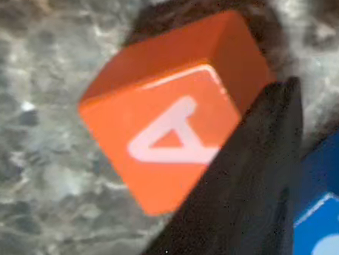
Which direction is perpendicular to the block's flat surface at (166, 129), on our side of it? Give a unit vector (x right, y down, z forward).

x=-0.36, y=0.67, z=-0.65

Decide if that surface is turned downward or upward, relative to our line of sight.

Down

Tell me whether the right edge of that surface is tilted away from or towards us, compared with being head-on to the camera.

Towards

